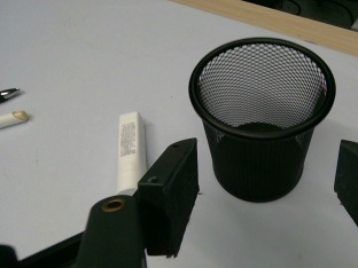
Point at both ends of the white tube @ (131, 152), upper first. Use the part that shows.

(133, 112) and (129, 194)

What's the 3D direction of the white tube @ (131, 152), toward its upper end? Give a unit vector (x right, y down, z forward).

x=-0.08, y=-0.74, z=0.67

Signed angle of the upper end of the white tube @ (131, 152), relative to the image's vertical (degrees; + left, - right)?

-3

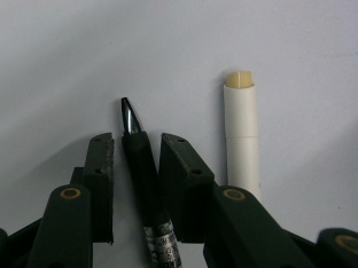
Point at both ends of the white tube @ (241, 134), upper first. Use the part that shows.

(237, 70) and (245, 199)

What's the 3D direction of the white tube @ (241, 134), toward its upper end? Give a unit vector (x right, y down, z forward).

x=-0.07, y=-1.00, z=-0.03

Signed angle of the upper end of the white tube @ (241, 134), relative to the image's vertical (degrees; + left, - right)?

4

